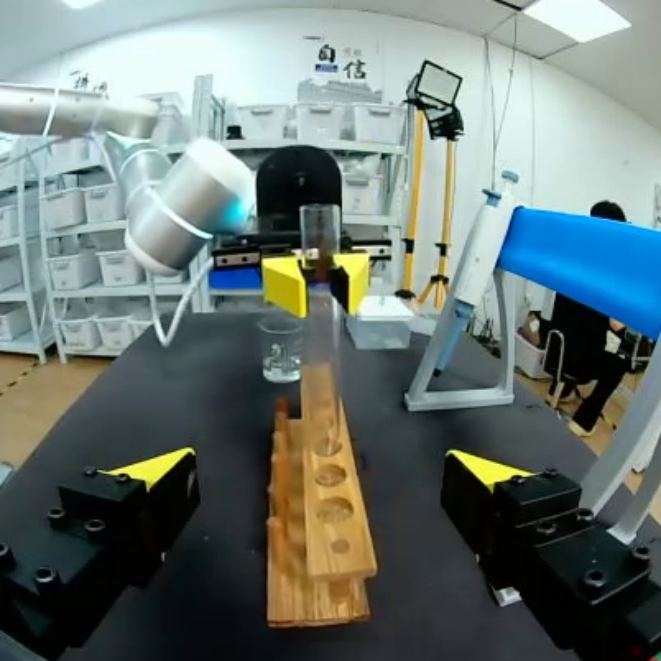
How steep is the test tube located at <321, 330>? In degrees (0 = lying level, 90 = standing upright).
85 deg.

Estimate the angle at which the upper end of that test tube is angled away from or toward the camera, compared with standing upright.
Toward the camera by 4 deg.

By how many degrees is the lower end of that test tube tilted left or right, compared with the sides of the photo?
Right by 1 deg.

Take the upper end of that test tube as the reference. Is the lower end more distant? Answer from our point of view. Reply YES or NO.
YES

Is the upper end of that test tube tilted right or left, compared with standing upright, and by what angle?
Left by 2 deg.

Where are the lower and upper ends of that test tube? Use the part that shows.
<323, 456> and <318, 204>

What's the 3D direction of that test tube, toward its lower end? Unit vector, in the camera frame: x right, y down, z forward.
x=0.00, y=0.91, z=0.41

